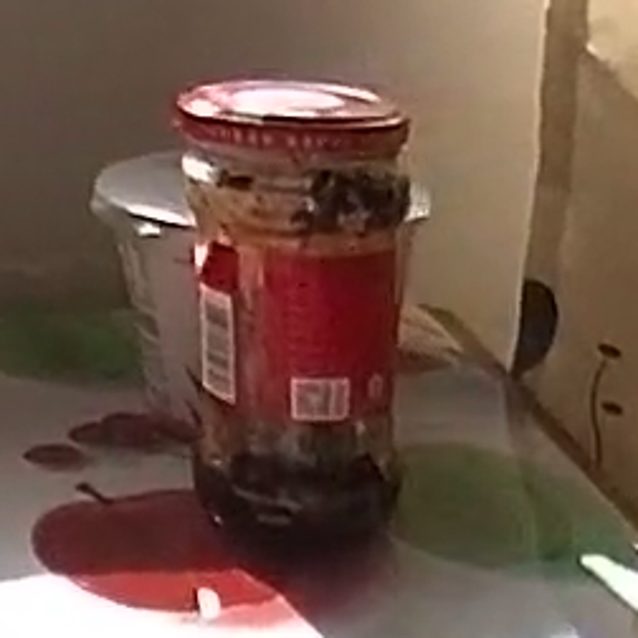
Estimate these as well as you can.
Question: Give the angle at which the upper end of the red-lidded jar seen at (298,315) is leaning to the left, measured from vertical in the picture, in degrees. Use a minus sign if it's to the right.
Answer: 2

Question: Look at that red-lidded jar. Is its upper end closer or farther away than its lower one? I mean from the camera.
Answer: Closer

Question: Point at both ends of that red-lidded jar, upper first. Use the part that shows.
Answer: (286,80) and (300,552)

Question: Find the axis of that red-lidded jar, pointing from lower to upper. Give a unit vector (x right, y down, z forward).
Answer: x=0.02, y=-0.95, z=-0.32

